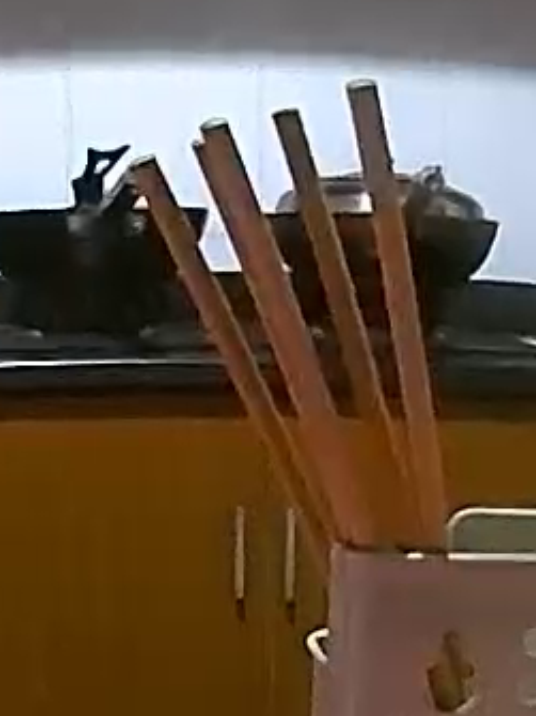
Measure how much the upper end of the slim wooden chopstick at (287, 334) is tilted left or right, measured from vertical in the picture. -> Left by 20 degrees.
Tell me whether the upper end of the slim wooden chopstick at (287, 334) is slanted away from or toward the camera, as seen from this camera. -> Toward the camera.
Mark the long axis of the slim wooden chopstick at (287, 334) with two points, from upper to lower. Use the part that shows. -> (208, 124) and (360, 548)
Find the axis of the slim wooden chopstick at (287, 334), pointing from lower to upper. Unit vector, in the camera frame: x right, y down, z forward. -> [-0.31, -0.87, -0.39]
